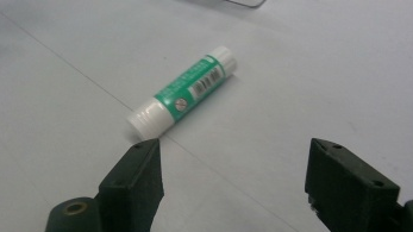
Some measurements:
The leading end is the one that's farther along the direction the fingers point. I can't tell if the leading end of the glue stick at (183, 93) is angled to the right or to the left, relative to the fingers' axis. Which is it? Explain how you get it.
Ends: right (232, 54); left (135, 132)
Axis, left to right (right, down, forward): [0.72, -0.61, 0.32]
Fingers: [0.01, -0.20, 0.98]
Result: right
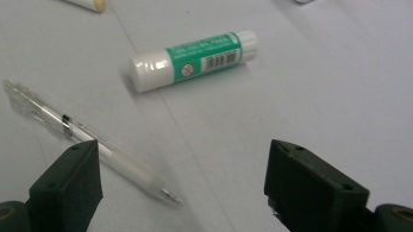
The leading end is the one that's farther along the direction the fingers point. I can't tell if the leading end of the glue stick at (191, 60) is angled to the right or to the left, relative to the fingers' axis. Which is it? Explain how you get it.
Ends: right (256, 42); left (131, 76)
Axis, left to right (right, down, forward): [0.88, -0.28, 0.38]
Fingers: [-0.18, -0.20, 0.96]
Result: right
